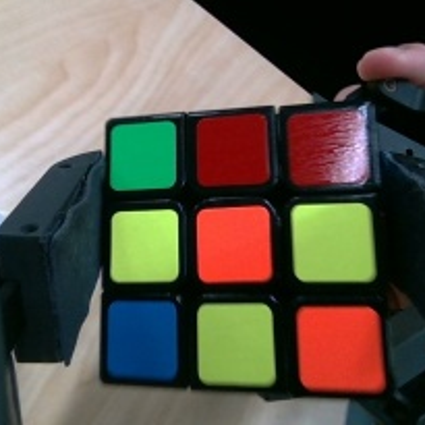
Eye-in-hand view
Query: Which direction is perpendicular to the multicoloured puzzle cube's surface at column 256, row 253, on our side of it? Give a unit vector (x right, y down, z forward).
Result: [-0.14, -0.15, -0.98]
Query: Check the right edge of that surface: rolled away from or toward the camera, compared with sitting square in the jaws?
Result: Toward.
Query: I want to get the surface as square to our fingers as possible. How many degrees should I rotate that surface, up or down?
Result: Turn it down by 31°.
